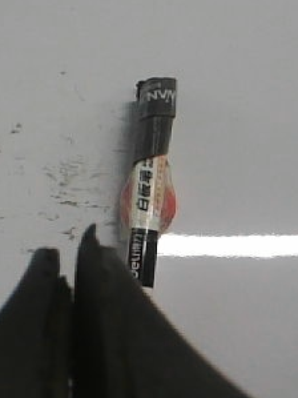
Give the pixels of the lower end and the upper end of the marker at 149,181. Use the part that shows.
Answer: 138,286 and 160,77
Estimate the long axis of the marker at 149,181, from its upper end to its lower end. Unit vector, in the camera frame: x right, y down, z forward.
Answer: x=-0.11, y=0.99, z=-0.10
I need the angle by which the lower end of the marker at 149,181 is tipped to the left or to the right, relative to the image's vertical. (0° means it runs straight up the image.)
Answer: To the left by 6 deg
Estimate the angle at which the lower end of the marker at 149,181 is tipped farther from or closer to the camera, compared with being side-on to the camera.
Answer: Closer to the camera by 8 deg
